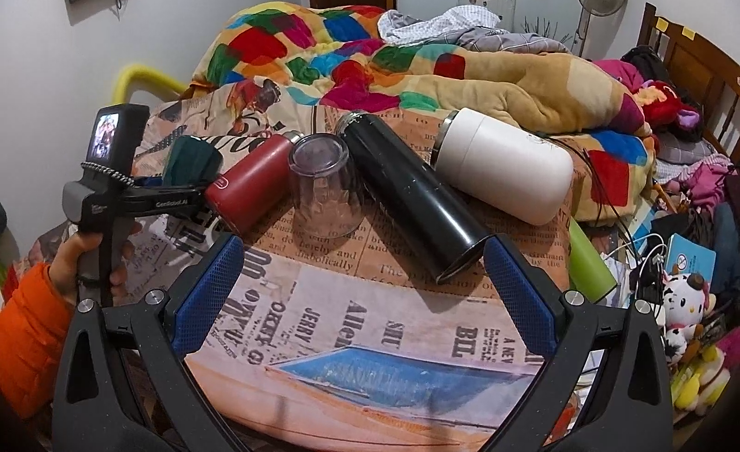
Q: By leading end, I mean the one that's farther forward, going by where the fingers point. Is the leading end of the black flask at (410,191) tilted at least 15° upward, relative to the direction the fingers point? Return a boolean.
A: True
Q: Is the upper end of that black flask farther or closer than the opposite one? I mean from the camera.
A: Farther.
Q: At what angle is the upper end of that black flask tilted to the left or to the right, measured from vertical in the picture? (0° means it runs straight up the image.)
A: 38° left.
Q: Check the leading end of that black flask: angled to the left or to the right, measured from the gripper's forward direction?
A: Left.
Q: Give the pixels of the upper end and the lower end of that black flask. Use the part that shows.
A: (349,115) and (469,267)
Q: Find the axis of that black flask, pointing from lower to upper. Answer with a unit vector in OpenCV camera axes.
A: [-0.46, -0.75, 0.47]
